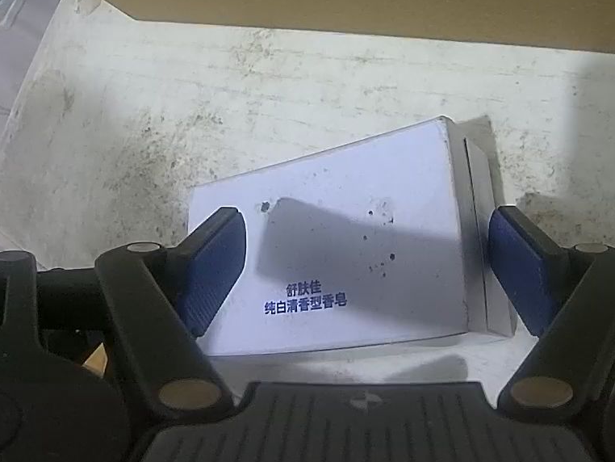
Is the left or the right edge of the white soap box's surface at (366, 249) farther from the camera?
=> left
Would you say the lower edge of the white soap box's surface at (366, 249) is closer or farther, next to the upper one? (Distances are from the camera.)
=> closer
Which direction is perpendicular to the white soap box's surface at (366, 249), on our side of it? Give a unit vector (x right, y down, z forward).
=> x=-0.55, y=-0.17, z=-0.82
